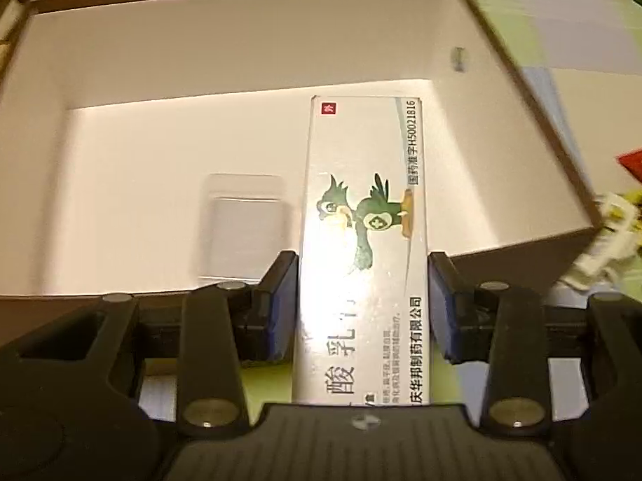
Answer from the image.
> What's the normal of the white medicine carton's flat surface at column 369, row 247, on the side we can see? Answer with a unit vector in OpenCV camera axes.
(-0.05, -0.36, -0.93)
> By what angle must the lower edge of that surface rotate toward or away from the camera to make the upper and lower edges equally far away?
Turn it away from the camera by 21°.
